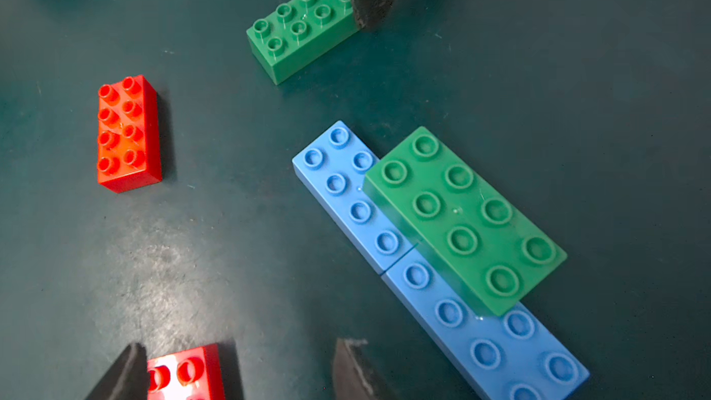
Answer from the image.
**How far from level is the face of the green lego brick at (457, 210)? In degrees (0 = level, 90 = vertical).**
1°

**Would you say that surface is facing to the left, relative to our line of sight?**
no

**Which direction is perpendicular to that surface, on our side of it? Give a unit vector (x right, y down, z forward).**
(0.09, -0.29, -0.95)

